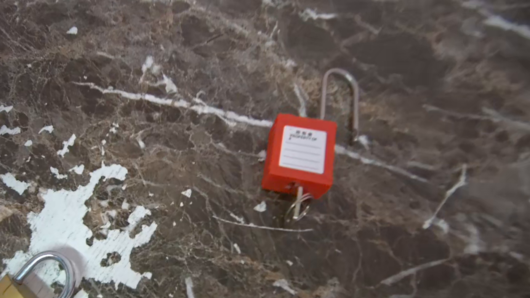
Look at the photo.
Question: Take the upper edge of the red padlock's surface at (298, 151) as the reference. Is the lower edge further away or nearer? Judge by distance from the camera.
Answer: nearer

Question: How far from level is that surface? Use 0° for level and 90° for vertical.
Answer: 1 deg

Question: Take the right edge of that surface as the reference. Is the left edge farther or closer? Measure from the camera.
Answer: closer

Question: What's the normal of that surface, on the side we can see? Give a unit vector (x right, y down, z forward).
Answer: (0.23, -0.55, -0.80)

